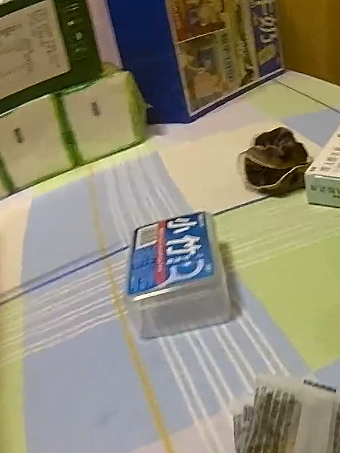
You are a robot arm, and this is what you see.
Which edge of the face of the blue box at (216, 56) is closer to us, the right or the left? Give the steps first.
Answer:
Normal (right, down, forward): [0.77, 0.12, -0.63]
Result: The left edge
